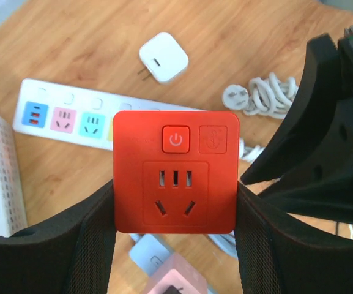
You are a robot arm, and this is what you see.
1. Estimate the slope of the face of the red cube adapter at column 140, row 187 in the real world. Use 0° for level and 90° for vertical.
12°
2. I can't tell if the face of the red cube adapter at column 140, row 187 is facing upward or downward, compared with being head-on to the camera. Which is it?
Downward
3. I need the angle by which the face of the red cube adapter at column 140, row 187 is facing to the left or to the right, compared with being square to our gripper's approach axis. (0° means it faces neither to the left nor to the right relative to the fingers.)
To the right by 2°
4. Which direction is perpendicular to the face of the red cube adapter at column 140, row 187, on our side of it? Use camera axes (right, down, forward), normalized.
x=0.01, y=0.14, z=-0.99
